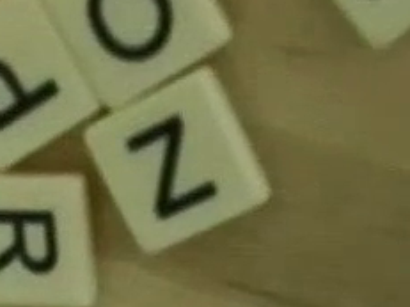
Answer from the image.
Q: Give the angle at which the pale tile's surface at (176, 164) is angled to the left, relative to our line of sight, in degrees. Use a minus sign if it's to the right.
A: 18
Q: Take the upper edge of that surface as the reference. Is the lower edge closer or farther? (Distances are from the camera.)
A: Farther.
